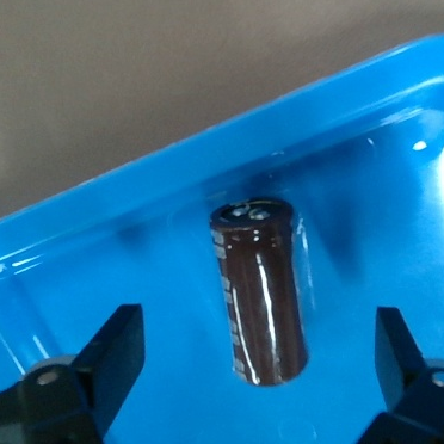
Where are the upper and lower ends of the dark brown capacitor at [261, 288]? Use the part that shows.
[250, 198] and [274, 386]
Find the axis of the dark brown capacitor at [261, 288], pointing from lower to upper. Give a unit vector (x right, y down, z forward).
x=-0.14, y=-0.93, z=-0.35
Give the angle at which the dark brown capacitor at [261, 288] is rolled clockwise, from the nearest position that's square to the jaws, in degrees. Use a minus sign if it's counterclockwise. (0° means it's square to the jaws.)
-5
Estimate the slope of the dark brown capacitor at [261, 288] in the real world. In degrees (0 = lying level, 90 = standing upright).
2 deg
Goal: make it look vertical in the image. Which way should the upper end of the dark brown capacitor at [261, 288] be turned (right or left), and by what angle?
Turn it 7 deg right
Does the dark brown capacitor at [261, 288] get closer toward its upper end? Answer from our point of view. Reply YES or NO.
YES
